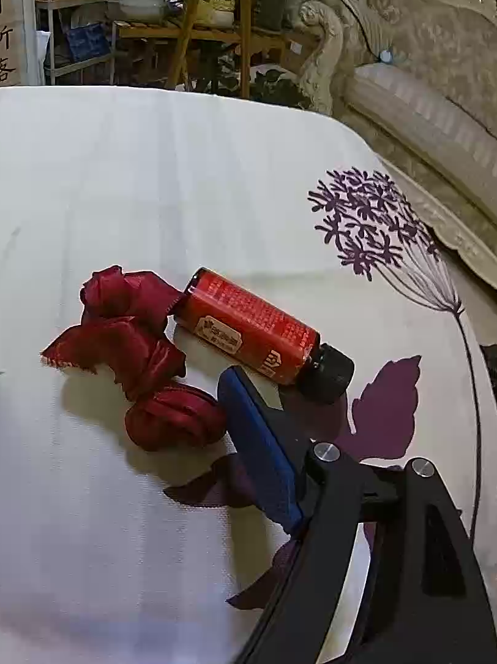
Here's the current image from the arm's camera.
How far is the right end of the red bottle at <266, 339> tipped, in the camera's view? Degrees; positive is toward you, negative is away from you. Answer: -8
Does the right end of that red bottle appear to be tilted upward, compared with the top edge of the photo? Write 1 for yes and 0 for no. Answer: 0
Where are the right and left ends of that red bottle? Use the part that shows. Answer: <346, 389> and <184, 291>
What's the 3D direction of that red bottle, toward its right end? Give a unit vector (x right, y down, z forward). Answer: [0.86, 0.51, 0.08]
